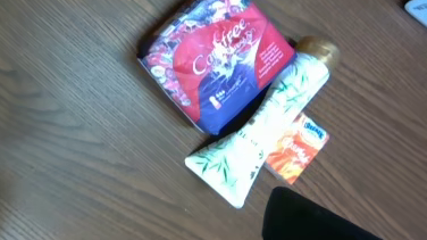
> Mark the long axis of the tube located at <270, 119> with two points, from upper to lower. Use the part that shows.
<334, 44> and <212, 188>
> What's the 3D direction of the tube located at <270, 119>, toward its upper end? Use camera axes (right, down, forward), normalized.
(0.62, -0.76, 0.21)
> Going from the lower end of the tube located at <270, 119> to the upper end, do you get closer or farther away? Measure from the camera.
farther away
